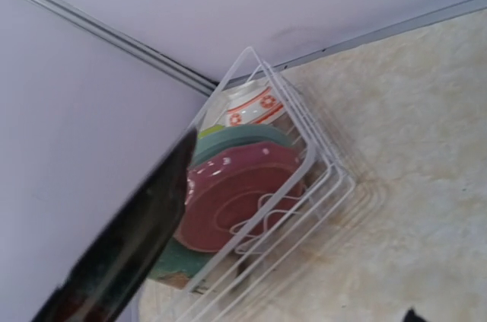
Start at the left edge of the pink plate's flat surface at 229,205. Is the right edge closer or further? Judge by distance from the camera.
Further.
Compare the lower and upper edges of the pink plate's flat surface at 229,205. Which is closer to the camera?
The upper edge.
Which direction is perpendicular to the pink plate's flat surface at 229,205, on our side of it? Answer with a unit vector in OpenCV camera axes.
x=0.35, y=0.66, z=-0.67
